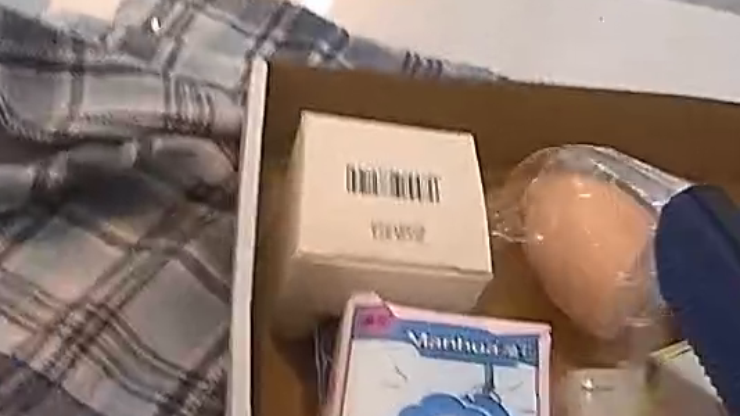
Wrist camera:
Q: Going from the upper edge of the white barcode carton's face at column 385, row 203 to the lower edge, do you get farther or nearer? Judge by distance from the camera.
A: nearer
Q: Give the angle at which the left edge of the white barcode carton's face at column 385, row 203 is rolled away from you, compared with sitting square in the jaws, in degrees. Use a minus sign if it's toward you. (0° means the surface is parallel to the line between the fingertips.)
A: -9
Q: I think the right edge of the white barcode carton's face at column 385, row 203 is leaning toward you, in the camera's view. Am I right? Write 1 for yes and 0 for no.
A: 0
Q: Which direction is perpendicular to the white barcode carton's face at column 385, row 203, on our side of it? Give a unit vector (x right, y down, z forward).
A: x=0.22, y=-0.58, z=-0.78
